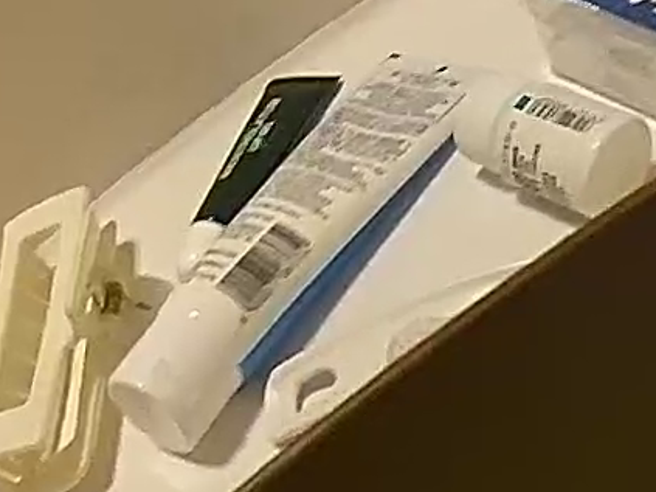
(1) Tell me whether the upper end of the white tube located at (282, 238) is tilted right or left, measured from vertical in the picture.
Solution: right
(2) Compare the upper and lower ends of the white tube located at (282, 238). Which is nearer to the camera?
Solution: lower
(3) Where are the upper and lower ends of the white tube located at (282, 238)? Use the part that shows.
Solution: (443, 59) and (136, 428)
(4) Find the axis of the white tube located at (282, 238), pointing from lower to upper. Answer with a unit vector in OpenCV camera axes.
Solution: (0.53, -0.65, 0.55)
